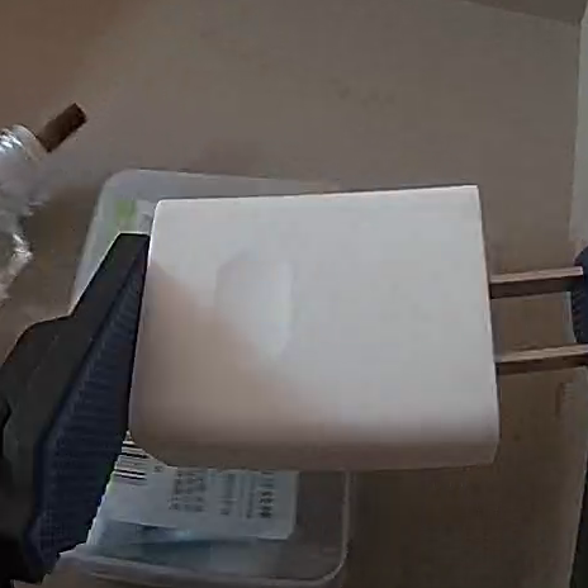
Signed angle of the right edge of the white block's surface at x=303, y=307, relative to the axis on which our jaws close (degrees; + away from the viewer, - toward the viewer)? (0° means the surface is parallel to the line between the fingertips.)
-6

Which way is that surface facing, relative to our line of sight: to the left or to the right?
left

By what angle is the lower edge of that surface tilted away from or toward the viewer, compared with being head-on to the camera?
23 deg toward

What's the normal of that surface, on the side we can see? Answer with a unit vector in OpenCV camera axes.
(-0.17, -0.41, -0.90)

